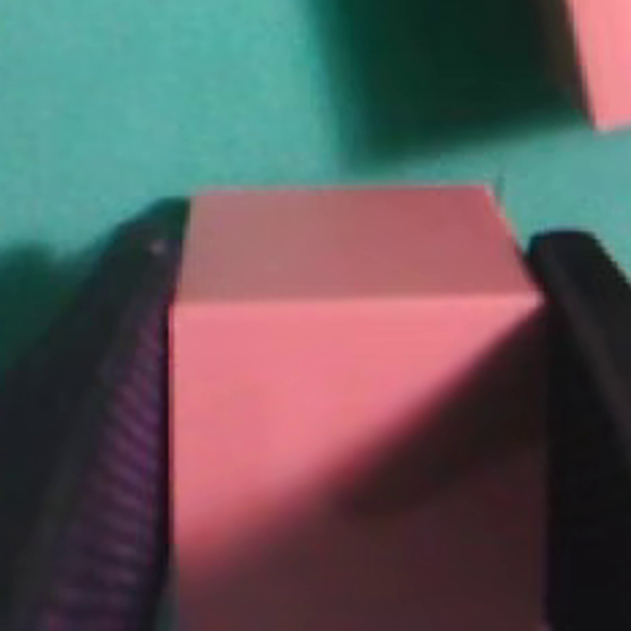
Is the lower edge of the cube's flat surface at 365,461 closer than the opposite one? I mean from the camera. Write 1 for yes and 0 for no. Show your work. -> Normal (right, down, forward): [0.05, 0.32, -0.95]
Result: 0
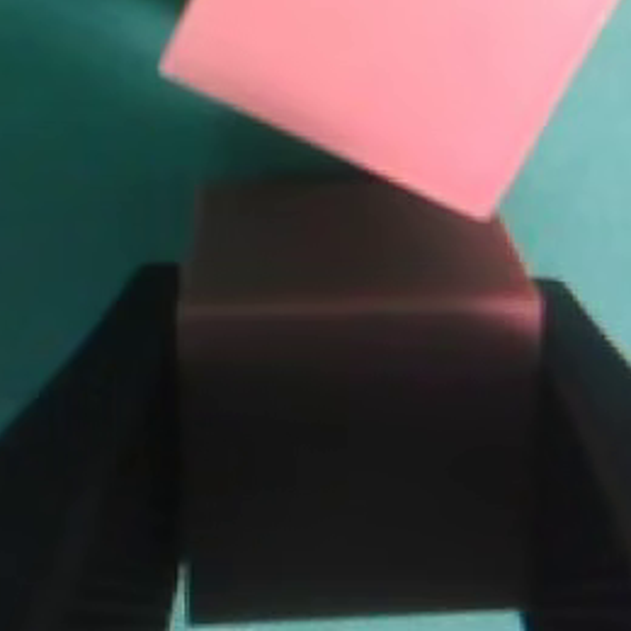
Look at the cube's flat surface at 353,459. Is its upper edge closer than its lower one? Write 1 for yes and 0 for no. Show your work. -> Normal (right, down, forward): [0.02, 0.44, -0.90]
Result: 1
